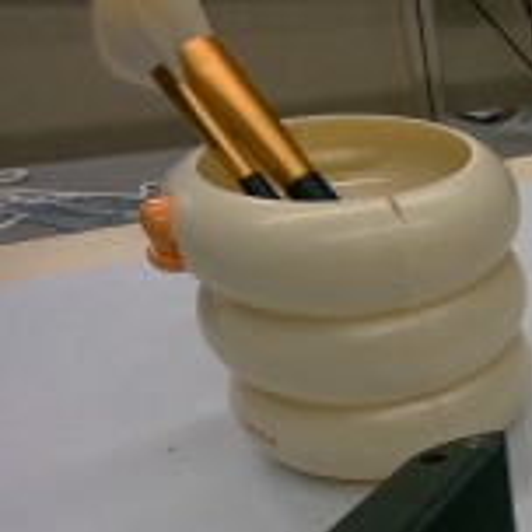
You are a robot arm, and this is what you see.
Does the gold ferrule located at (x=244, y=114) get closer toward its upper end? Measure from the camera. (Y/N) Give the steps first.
Ends: upper (x=184, y=43); lower (x=296, y=178)
Axis, lower to upper (right, down, forward): x=-0.56, y=-0.78, z=0.28
Result: N

